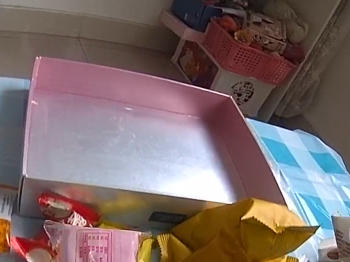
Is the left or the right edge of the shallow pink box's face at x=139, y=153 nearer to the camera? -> left
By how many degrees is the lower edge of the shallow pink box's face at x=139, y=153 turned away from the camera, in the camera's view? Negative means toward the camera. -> -50
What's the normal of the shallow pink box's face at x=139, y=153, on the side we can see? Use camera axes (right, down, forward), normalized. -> x=0.38, y=-0.76, z=-0.53
